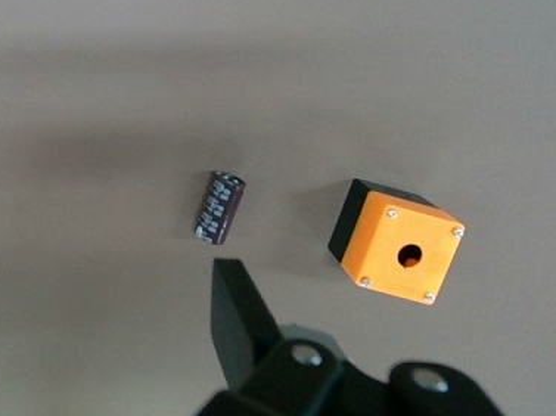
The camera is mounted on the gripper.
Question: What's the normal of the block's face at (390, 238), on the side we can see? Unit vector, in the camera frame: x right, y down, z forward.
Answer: (0.27, 0.38, -0.88)

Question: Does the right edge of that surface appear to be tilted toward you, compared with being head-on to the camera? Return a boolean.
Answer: false

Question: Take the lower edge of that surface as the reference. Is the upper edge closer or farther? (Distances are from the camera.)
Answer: closer

